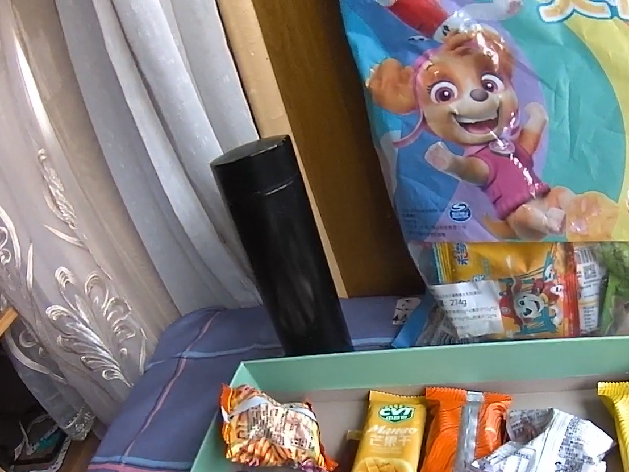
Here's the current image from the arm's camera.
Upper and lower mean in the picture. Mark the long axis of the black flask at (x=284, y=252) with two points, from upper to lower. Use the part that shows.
(x=249, y=142) and (x=323, y=362)

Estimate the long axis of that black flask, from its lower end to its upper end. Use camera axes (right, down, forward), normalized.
(-0.26, -0.89, -0.38)

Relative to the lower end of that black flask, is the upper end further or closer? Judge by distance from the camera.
Closer

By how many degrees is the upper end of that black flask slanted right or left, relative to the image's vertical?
Left by 19 deg

